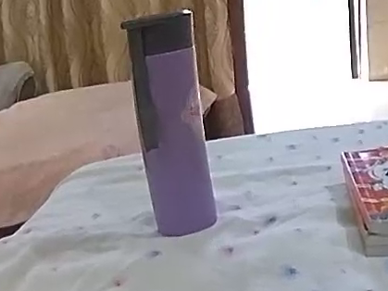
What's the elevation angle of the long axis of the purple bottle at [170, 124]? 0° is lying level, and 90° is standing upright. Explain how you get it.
Ends: upper [159, 13]; lower [189, 235]
Axis, lower to upper (right, down, forward): [-0.15, -0.95, -0.28]
Up: [-0.17, -0.95, -0.27]
Result: 89 deg
